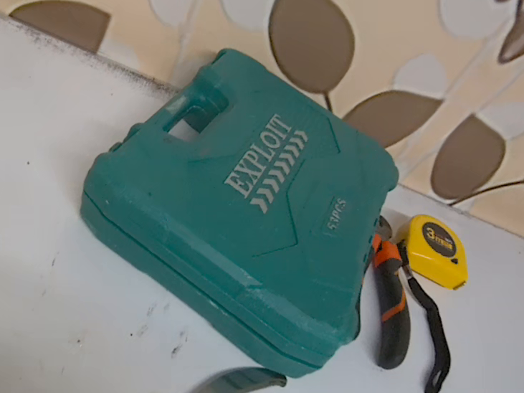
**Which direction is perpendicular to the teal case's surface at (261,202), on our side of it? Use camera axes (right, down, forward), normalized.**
x=0.48, y=-0.65, z=-0.59

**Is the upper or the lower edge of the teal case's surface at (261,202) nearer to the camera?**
lower

